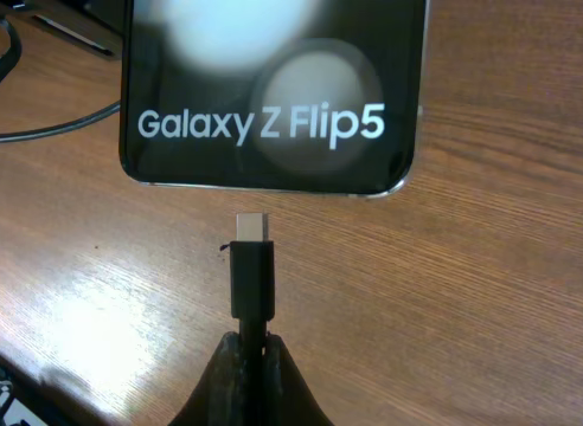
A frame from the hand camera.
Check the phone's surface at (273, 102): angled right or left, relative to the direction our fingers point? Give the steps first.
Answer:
Normal (right, down, forward): [-0.24, 0.00, -0.97]
Fingers: [-0.07, -0.42, 0.91]
Result: left
